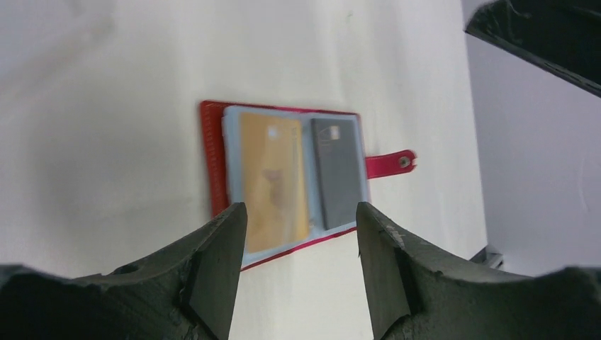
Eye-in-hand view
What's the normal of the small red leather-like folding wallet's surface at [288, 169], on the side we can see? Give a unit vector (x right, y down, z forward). (0.69, -0.07, -0.72)
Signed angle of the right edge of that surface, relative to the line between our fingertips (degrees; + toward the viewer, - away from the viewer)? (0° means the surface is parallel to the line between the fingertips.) -44
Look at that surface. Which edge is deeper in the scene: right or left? Right.
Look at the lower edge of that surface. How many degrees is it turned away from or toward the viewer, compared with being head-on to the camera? Toward by 5°.
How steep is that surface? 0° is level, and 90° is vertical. 1°.
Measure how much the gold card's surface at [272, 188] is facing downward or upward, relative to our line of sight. Up by 1°.
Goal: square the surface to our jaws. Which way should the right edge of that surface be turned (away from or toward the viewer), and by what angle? Turn it toward the viewer by 48°.
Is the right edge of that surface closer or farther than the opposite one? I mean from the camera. Farther.
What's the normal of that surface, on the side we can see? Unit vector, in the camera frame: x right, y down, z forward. (0.73, -0.06, -0.68)
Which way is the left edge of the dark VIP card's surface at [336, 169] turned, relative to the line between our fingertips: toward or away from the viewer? Toward.
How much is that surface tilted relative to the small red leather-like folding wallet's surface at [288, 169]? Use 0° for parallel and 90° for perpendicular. 1°.
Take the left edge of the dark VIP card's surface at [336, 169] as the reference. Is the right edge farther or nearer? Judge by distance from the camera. Farther.
